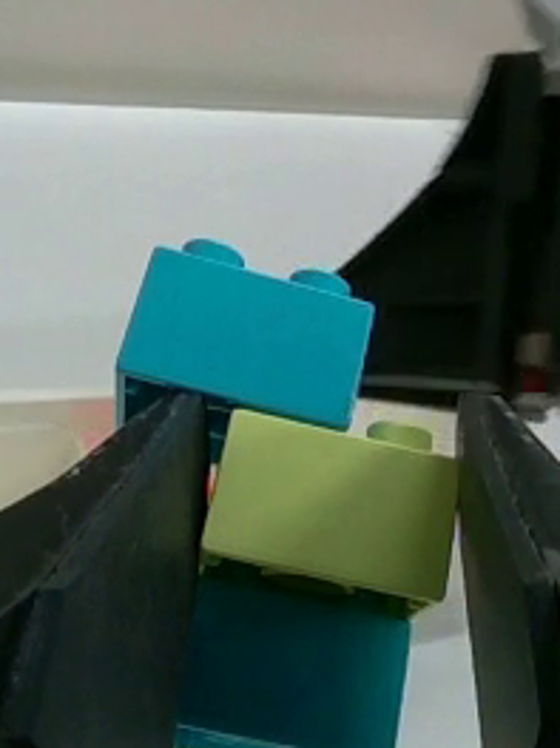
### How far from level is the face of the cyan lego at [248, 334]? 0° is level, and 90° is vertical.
30°

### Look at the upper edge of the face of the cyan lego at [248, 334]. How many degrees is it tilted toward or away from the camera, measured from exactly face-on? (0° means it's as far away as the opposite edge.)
away by 21°

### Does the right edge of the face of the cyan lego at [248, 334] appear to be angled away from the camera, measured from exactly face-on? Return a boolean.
true

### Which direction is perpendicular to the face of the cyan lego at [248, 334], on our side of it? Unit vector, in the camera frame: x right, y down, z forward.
[0.21, -0.32, -0.92]

